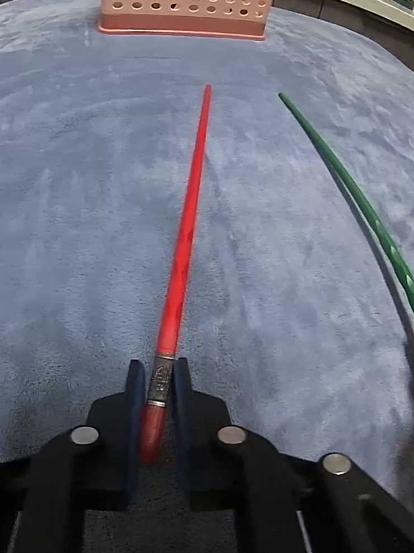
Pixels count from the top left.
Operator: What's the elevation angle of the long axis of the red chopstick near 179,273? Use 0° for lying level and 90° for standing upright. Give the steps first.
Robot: Ends: upper 209,85; lower 145,461
Axis, lower to upper (right, down, forward): (0.10, -0.85, 0.52)
Up: (0.19, -0.49, -0.85)
Result: 1 degree.
